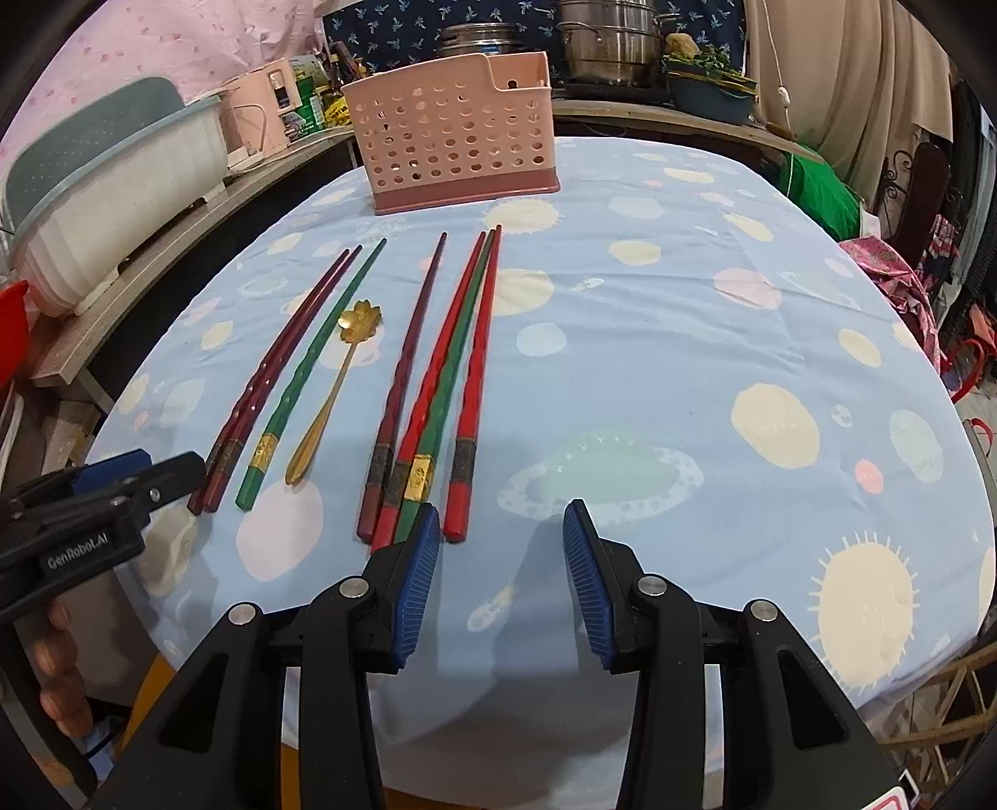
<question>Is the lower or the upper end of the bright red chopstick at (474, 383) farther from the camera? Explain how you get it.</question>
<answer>Ends: upper (499, 225); lower (453, 542)
Axis, lower to upper (right, down, forward): [0.06, -0.77, 0.64]
Result: The upper end</answer>
